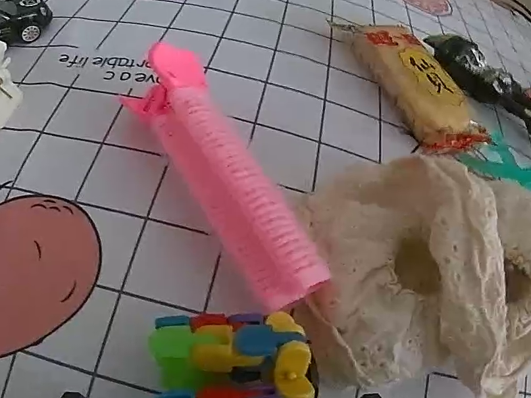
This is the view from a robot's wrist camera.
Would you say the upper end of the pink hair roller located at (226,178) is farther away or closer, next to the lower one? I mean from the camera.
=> Farther away.
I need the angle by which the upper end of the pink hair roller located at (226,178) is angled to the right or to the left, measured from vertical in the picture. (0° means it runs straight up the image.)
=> 32 degrees to the left.
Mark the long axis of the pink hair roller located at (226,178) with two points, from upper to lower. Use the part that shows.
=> (142,50) and (304,311)
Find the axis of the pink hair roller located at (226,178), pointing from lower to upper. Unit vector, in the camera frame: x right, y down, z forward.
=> (-0.49, -0.80, 0.35)
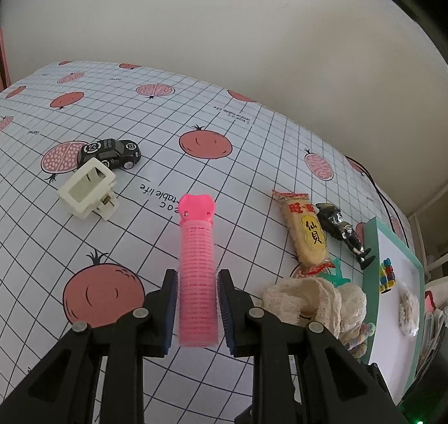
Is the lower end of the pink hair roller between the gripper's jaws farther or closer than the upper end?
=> Closer.
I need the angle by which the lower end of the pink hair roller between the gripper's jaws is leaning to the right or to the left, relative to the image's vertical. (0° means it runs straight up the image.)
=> 2 degrees to the right.
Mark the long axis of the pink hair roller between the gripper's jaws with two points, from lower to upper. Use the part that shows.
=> (200,347) and (195,193)
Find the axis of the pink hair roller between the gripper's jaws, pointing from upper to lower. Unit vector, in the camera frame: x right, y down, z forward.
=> (0.10, 0.83, -0.55)
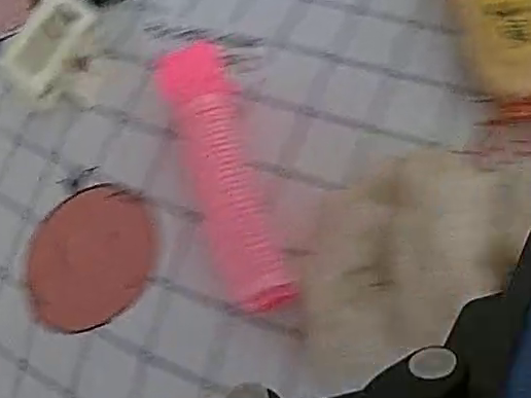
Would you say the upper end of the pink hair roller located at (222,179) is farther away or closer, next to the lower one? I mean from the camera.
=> Farther away.
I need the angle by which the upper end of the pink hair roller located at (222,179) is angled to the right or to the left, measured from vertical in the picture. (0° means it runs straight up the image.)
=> 15 degrees to the left.
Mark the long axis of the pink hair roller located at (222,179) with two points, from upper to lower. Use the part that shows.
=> (192,44) and (266,310)
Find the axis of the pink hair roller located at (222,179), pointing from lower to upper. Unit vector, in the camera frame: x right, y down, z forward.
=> (-0.28, -0.84, 0.47)
